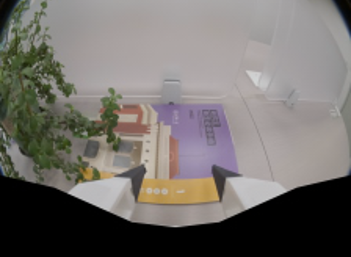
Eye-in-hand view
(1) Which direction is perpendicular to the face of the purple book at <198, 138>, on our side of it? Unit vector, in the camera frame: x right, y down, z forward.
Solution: (0.02, -0.54, -0.84)
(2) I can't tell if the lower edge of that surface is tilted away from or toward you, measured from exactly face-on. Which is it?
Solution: Toward
